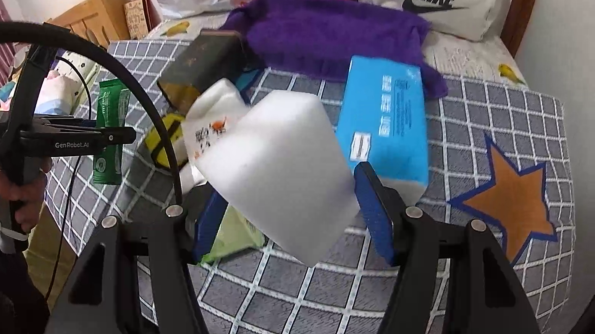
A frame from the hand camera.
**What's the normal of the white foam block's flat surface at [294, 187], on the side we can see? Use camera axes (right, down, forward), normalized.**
(0.56, 0.31, -0.77)

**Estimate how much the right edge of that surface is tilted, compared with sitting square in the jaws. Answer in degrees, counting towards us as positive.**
-33

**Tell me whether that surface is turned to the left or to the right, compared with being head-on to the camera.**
to the right

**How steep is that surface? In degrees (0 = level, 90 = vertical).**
60 degrees

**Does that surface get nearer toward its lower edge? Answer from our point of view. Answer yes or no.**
no

